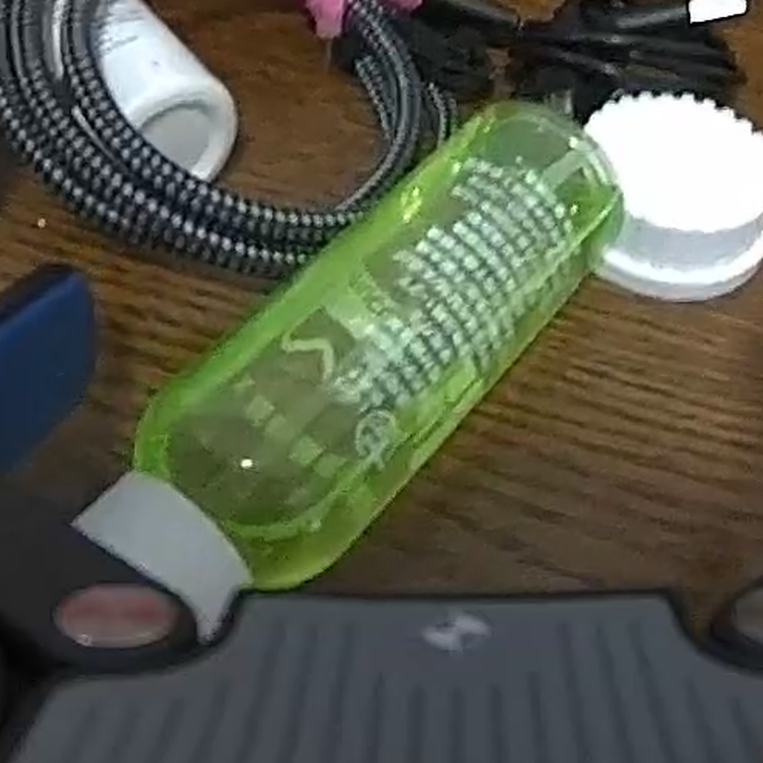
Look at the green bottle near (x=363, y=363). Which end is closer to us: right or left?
left
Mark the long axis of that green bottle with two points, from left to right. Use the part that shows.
(x=132, y=583) and (x=587, y=134)
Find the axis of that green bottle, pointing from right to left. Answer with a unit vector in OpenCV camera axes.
(-0.63, 0.65, -0.43)
